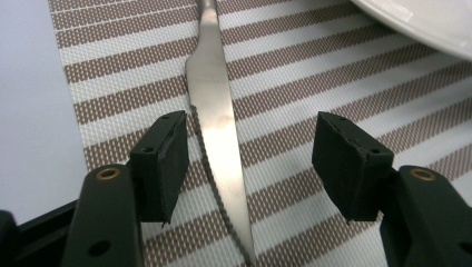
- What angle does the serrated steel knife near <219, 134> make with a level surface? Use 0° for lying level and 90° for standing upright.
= 0°
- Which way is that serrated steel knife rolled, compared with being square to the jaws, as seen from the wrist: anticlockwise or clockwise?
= anticlockwise
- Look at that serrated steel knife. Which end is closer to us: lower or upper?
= lower
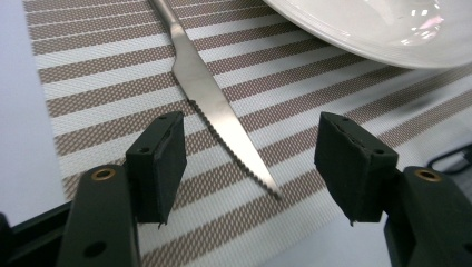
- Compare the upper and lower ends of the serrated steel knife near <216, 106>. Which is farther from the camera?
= upper
